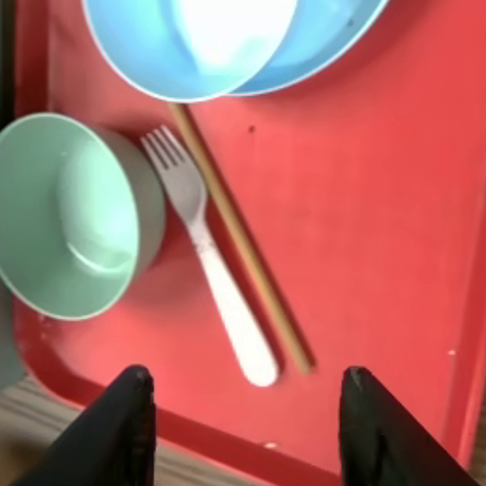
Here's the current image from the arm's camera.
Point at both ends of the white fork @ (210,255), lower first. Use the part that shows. (265,387) and (158,128)
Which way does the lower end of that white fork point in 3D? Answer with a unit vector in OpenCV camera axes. [0.39, 0.92, 0.06]
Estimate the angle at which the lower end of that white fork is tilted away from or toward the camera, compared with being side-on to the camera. away by 3°
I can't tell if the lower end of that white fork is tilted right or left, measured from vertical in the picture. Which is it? right
